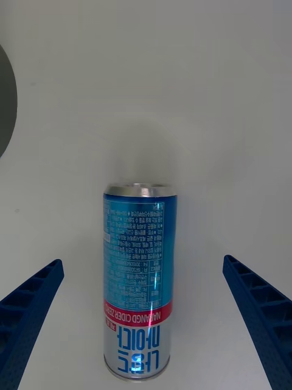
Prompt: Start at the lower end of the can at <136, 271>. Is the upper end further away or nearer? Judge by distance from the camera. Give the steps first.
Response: Ends: upper <138, 183>; lower <135, 380>
Axis, lower to upper (right, down, forward): x=0.02, y=-0.99, z=-0.11
Result: nearer

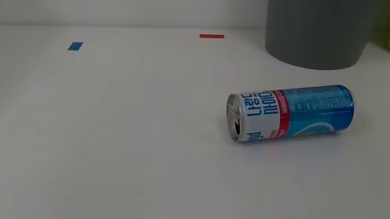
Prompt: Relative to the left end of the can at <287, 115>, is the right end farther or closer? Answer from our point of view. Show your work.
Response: Ends: right <354, 107>; left <226, 122>
Axis, left to right (right, down, forward): x=0.97, y=-0.10, z=0.21
Result: farther

